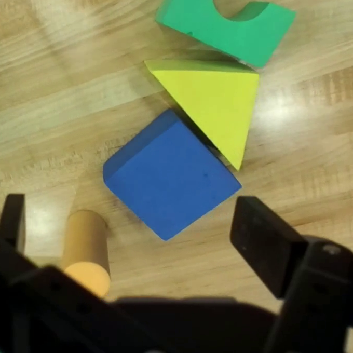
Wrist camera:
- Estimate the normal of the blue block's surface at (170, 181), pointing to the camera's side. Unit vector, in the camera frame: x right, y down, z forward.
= x=0.15, y=0.41, z=-0.90
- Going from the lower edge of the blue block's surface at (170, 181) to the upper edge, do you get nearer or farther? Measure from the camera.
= Nearer
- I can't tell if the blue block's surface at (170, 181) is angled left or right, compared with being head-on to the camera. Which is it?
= Right
